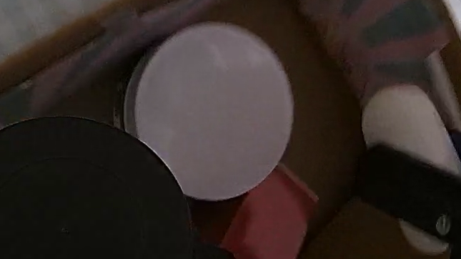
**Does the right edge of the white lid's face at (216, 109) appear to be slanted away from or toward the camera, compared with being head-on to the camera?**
Away from the camera

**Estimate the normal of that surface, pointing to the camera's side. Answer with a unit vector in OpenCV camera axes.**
(0.43, 0.03, -0.90)

